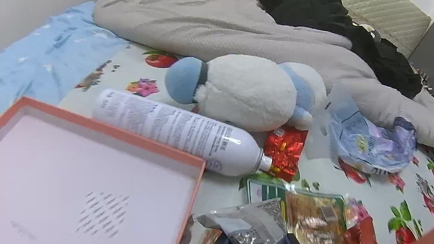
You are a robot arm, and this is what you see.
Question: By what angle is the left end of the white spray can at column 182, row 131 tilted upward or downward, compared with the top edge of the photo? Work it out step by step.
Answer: Ends: left column 96, row 96; right column 269, row 168
Result: 22 degrees upward

